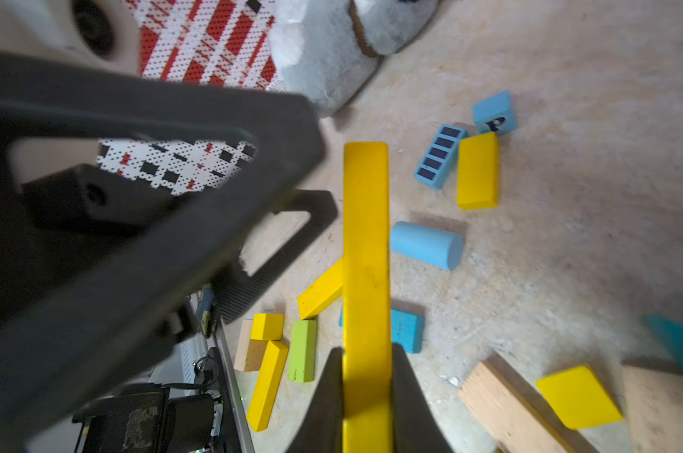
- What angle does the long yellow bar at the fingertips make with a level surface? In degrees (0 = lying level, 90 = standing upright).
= 11 deg
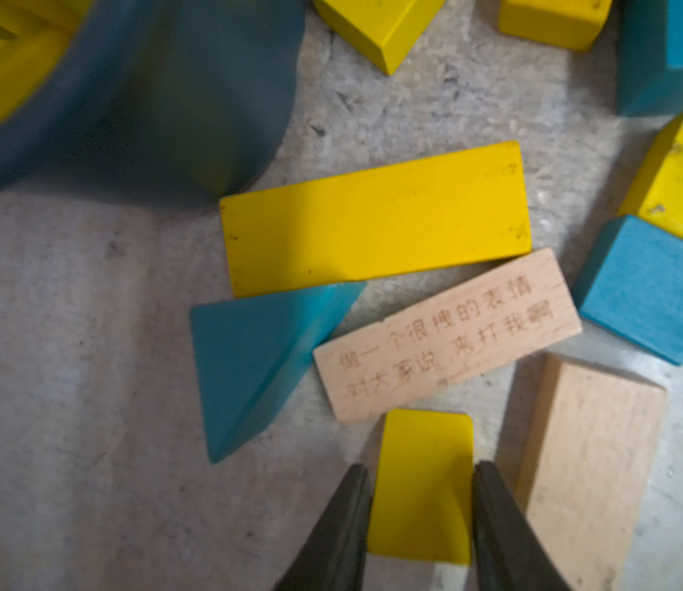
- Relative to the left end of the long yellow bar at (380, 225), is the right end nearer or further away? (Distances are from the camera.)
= nearer
